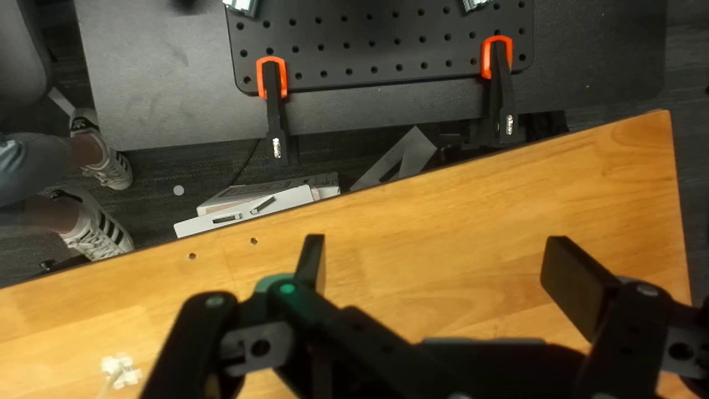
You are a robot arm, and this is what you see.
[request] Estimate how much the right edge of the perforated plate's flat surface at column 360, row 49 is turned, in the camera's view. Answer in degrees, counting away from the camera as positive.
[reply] 5
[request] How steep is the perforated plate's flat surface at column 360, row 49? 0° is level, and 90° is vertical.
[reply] 0 deg.
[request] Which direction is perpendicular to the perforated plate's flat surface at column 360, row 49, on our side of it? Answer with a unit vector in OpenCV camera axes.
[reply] x=0.07, y=0.15, z=-0.99
